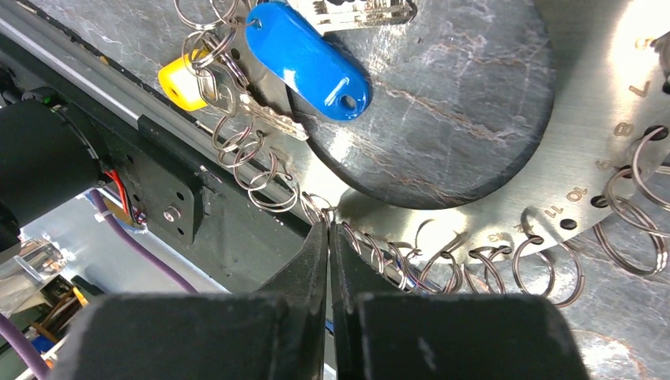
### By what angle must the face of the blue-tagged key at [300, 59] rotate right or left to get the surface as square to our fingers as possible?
Turn it 24° right

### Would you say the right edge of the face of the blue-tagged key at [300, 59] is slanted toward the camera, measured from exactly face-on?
Yes

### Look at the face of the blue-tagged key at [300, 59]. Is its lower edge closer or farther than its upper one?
Farther

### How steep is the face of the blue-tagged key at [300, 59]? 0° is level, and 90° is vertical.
11°

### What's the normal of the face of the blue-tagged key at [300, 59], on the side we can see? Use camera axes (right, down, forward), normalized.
[-0.37, 0.45, -0.81]

